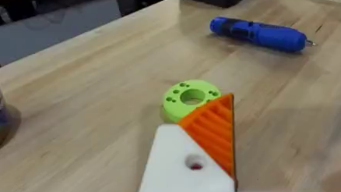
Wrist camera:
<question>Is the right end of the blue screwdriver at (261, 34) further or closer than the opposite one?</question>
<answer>Closer</answer>
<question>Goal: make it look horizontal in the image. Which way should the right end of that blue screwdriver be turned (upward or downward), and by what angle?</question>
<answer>Turn it upward by 12°</answer>
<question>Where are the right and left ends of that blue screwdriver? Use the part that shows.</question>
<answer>(314, 45) and (210, 23)</answer>
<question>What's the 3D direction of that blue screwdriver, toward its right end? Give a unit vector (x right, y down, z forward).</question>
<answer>[0.79, 0.28, -0.54]</answer>
